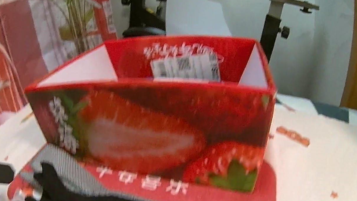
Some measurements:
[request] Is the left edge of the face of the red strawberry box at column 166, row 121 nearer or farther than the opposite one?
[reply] Farther.
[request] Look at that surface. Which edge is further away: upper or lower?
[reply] The lower edge.
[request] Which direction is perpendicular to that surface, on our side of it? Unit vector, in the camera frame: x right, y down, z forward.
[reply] (-0.27, 0.45, -0.85)
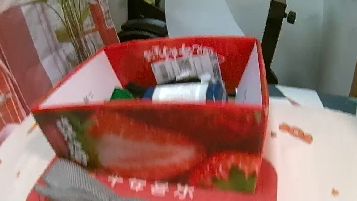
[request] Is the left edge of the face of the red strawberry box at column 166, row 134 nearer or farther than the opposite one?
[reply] Farther.
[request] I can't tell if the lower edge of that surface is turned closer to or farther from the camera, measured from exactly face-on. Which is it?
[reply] Farther from the camera.
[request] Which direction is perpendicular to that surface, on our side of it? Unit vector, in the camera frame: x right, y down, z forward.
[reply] (-0.26, 0.53, -0.81)
